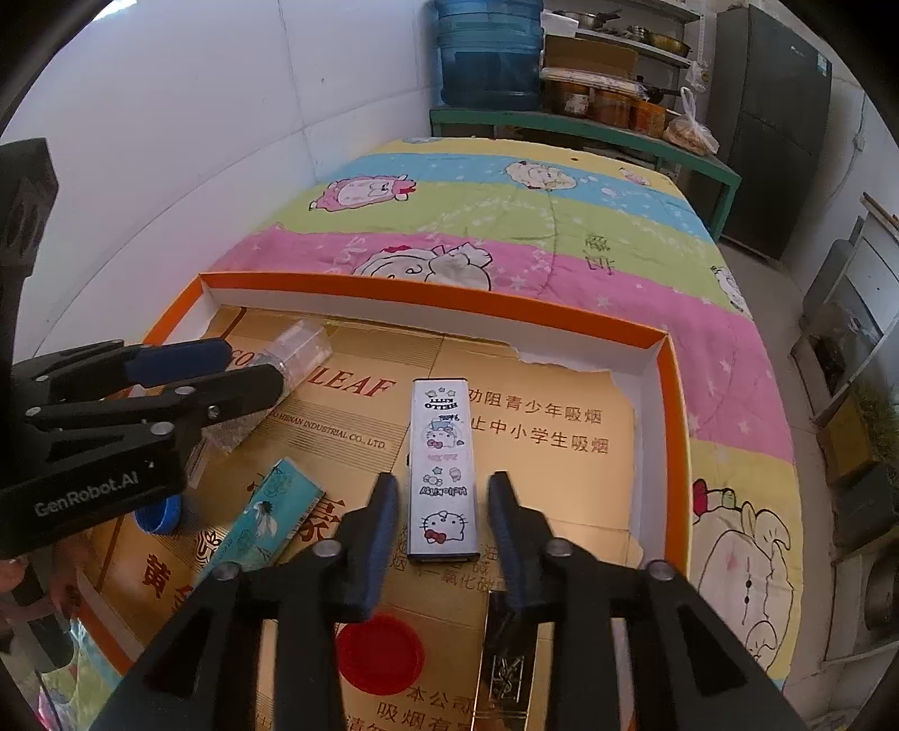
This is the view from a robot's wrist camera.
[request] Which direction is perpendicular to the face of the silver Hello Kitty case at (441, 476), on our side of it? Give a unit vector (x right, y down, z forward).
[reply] x=-0.04, y=-0.68, z=-0.73
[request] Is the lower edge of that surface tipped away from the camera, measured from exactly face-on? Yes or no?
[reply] No.
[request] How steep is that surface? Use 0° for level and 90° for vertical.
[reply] 3 degrees.
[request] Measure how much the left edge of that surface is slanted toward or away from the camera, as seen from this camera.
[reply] Away by 3 degrees.
